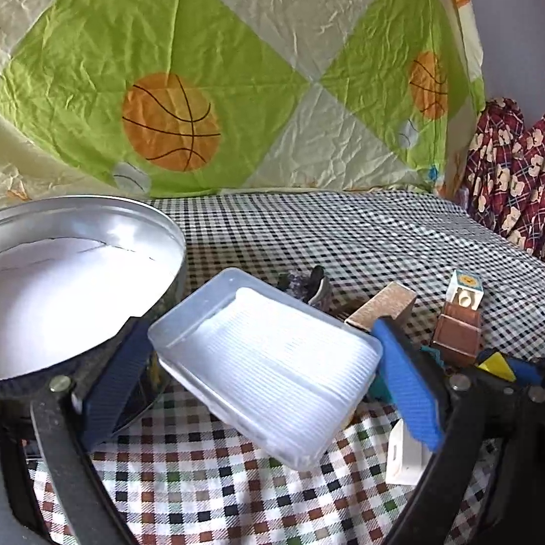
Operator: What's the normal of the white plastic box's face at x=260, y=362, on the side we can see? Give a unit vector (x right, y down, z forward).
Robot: [0.01, -0.71, -0.70]
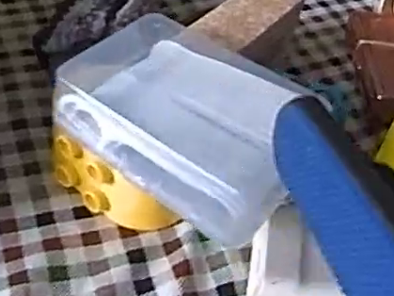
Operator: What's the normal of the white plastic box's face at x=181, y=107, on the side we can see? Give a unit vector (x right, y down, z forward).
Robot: [0.21, -0.64, -0.74]
